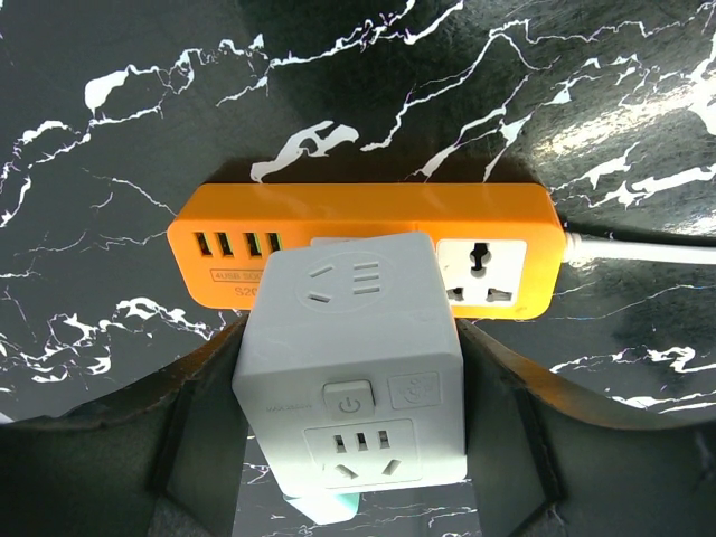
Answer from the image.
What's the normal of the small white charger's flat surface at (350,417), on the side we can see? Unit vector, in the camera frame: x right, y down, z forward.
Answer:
x=-0.02, y=0.50, z=-0.87
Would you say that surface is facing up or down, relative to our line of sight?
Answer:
Down.
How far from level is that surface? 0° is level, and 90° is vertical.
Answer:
9°.
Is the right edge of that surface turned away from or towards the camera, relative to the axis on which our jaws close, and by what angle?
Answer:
1° towards the camera.
